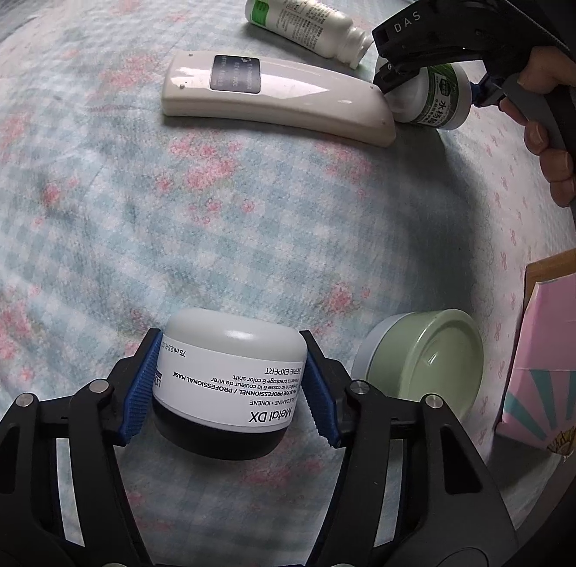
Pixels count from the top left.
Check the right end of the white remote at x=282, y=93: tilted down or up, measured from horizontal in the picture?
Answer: Down.
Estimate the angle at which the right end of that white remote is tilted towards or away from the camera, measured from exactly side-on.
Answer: Away from the camera by 13 degrees.
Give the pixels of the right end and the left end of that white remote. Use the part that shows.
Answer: x=398, y=125 and x=162, y=84
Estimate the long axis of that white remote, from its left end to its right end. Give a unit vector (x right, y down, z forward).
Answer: x=0.96, y=0.06, z=0.28
